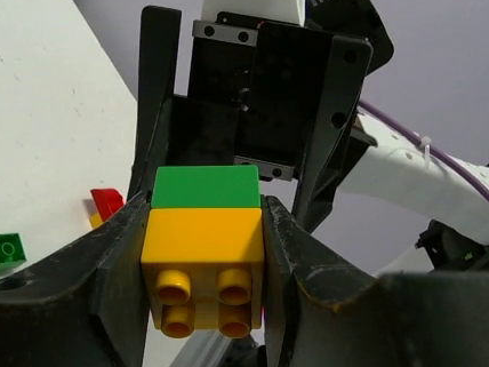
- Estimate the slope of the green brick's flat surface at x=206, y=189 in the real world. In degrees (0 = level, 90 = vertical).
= 54°
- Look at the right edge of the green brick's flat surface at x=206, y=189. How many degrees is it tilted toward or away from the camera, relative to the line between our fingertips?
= 1° toward the camera
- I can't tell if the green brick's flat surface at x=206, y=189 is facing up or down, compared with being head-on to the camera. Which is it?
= up
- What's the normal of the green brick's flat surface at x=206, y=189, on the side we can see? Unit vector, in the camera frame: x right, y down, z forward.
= (0.00, -0.72, -0.69)
